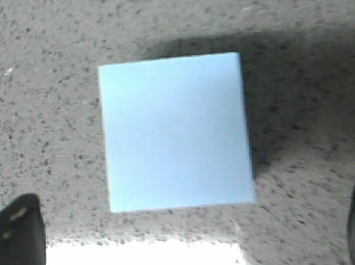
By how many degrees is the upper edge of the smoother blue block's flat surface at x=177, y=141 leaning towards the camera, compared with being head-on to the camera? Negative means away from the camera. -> 0
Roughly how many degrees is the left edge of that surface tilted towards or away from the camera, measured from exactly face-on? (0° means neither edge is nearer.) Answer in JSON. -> {"direction": "away", "degrees": 8}
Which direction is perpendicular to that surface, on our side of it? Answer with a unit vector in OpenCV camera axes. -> (-0.13, -0.02, -0.99)
